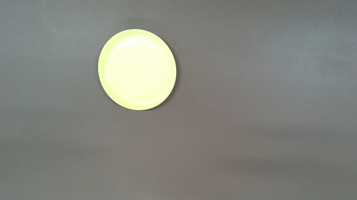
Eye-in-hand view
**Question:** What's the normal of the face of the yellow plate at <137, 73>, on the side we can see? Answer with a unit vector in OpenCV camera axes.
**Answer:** x=-0.04, y=0.11, z=-0.99

